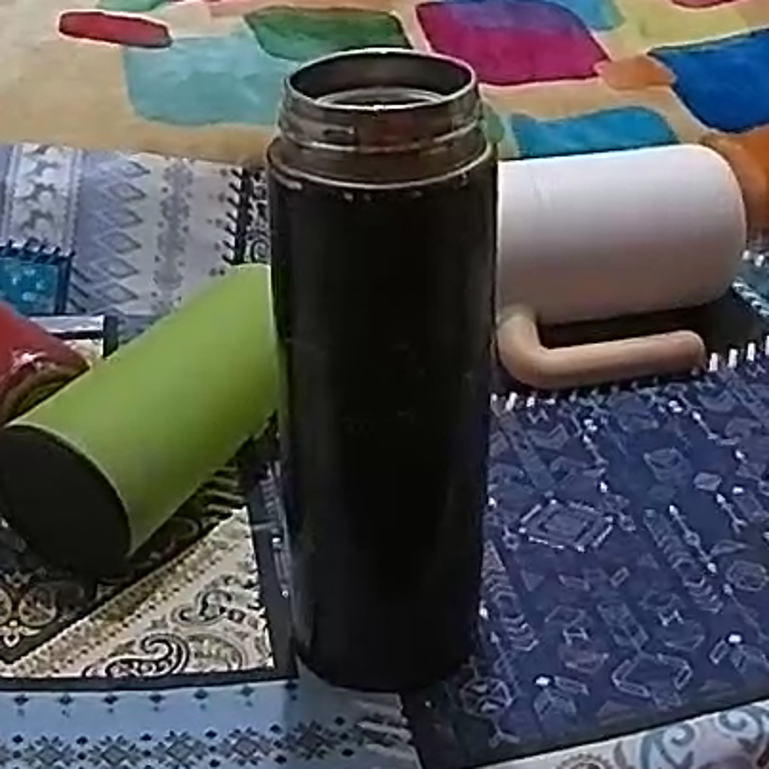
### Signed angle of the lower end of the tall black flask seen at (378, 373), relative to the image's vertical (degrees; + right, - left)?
2

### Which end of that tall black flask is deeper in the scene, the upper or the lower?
the lower end

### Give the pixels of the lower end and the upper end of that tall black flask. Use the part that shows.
(390, 690) and (364, 50)

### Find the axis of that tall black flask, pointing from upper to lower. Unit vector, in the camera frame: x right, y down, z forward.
(0.04, 0.86, 0.51)

